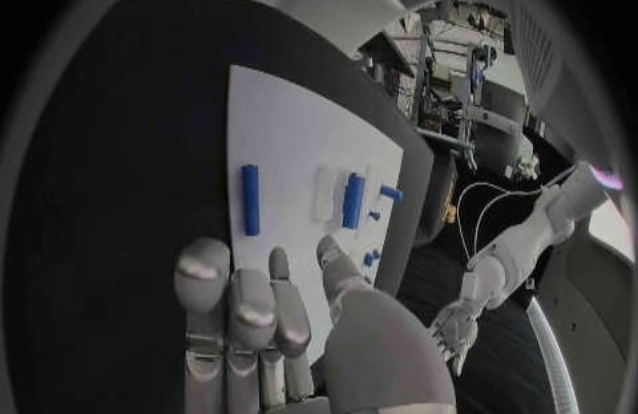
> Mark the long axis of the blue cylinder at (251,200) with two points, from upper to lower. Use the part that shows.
(249,164) and (253,235)
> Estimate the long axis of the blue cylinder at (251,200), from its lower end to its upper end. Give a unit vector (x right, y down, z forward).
x=0.08, y=-0.97, z=-0.21
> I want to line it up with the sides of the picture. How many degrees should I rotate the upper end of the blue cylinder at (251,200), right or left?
Turn it right by 3 deg.
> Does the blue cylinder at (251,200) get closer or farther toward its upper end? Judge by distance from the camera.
Closer.
